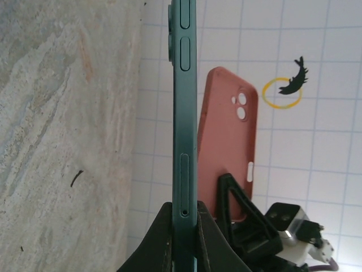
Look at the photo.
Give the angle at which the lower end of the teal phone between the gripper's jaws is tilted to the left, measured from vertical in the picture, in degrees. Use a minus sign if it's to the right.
0

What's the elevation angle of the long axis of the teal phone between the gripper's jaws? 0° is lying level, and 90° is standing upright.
5°.

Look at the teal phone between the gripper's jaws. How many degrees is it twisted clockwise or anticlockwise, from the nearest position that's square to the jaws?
0°.

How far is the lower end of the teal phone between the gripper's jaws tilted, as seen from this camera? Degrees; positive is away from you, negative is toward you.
-1

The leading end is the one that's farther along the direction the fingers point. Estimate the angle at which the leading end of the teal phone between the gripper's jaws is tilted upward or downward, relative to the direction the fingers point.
62° up.

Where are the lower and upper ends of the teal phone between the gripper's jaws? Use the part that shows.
column 185, row 271 and column 184, row 0

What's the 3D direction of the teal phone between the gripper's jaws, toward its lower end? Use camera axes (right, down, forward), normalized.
(0.00, 1.00, -0.02)

